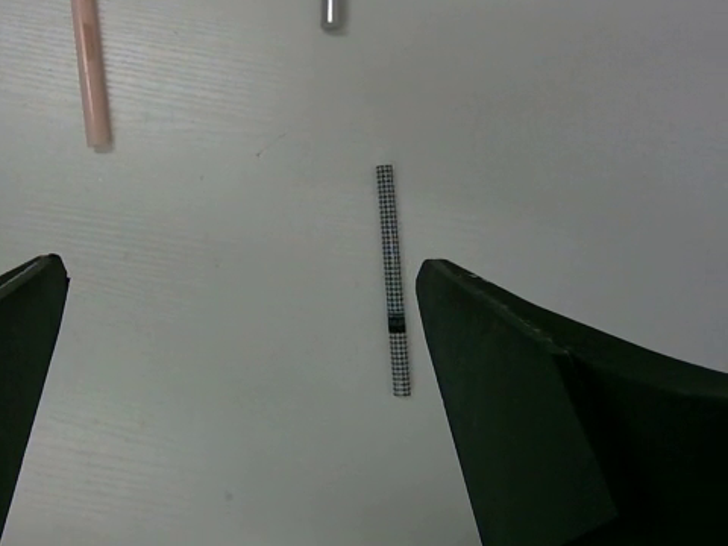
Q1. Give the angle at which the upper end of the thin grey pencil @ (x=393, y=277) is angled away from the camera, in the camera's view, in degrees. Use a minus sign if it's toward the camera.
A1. -4

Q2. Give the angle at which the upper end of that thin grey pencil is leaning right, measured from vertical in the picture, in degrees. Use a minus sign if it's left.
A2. -5

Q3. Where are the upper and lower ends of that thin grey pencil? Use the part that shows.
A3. (x=383, y=164) and (x=402, y=396)

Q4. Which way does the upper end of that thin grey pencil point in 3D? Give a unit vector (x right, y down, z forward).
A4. (-0.06, -1.00, -0.06)

